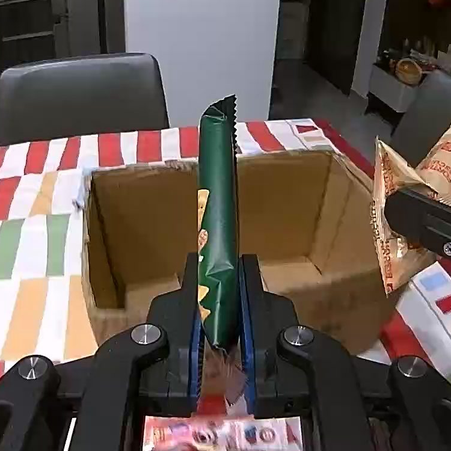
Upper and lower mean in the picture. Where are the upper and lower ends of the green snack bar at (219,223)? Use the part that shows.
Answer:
(218,95) and (221,350)
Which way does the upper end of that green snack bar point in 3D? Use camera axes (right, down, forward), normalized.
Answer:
x=-0.02, y=-0.94, z=0.35
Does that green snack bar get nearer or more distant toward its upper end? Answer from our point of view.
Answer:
more distant
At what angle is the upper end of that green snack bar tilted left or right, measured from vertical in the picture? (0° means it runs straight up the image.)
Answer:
left by 1°
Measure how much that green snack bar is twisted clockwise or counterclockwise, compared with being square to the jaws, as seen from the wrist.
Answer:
counterclockwise by 1°
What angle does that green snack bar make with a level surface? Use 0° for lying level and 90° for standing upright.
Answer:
28°
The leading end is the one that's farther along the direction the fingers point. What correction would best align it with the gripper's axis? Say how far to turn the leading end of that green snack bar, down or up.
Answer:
turn it down by 46°
